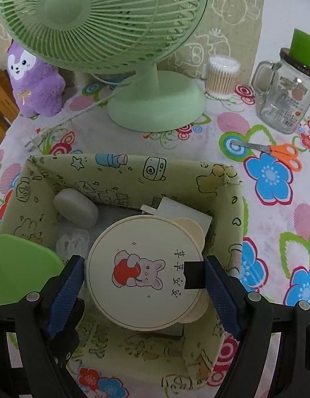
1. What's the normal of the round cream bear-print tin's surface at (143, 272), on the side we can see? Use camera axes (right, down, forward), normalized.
x=0.05, y=-0.34, z=-0.94
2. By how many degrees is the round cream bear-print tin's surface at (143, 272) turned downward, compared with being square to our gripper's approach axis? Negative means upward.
-32
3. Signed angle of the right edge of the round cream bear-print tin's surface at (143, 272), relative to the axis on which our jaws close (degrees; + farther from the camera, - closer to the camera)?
-1
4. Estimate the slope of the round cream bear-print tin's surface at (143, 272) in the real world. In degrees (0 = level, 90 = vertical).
8°
